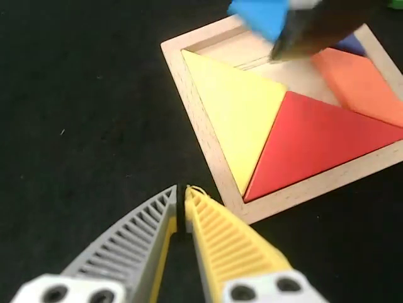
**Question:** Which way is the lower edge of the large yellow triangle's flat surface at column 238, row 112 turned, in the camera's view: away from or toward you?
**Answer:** toward

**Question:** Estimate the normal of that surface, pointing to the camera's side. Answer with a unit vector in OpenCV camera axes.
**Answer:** x=-0.05, y=-0.28, z=-0.96

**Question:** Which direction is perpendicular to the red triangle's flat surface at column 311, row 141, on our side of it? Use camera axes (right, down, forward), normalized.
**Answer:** x=-0.05, y=-0.27, z=-0.96

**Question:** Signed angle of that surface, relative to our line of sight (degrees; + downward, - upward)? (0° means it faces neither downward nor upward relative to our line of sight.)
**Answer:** -19

